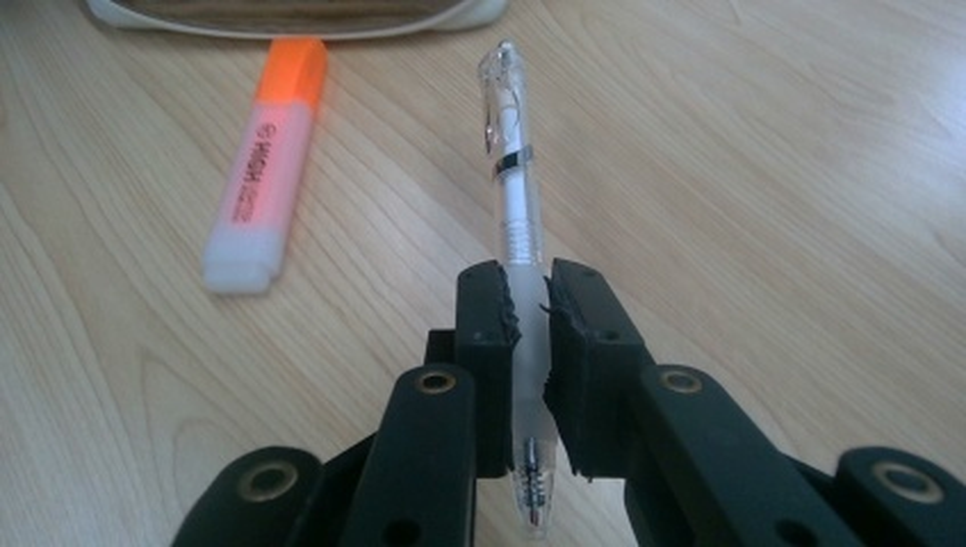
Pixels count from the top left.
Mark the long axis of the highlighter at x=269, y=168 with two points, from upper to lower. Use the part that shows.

x=307, y=35 and x=233, y=296

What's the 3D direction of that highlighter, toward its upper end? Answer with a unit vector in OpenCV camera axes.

[0.02, -0.88, 0.47]

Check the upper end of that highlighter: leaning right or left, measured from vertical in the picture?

Right

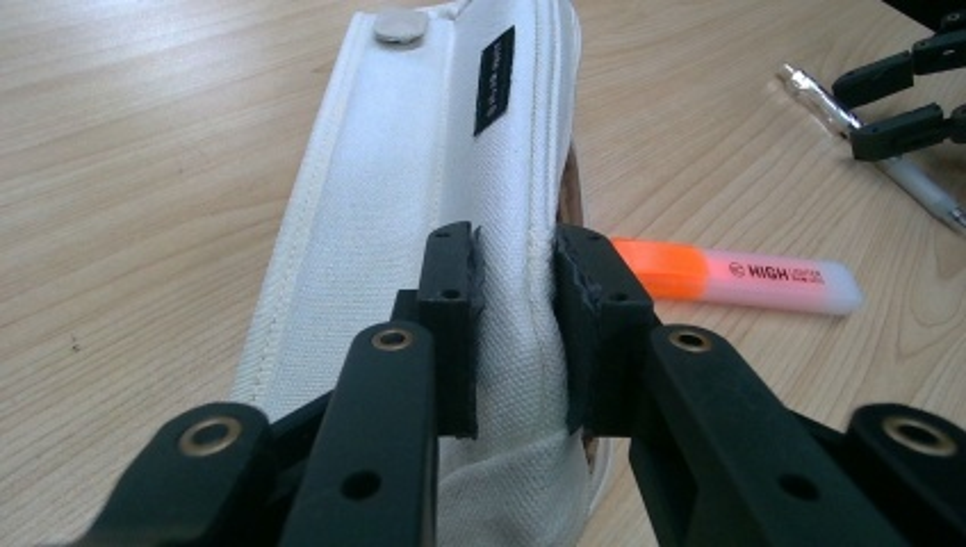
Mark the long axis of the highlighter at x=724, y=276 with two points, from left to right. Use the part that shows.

x=610, y=261 and x=863, y=295

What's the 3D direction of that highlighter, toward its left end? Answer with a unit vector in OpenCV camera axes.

[-0.98, -0.12, -0.15]

